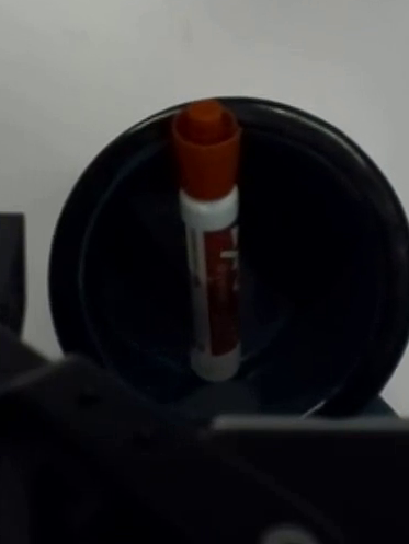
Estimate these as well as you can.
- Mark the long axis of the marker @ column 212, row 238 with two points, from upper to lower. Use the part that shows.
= column 203, row 100 and column 222, row 381
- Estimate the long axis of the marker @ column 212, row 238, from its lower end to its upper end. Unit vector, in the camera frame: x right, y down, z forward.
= [-0.05, -0.66, -0.75]
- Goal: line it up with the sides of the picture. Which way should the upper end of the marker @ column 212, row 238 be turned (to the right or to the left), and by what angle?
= Turn it 4 degrees to the right.
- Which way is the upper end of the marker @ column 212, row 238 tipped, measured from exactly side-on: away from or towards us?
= Towards us.
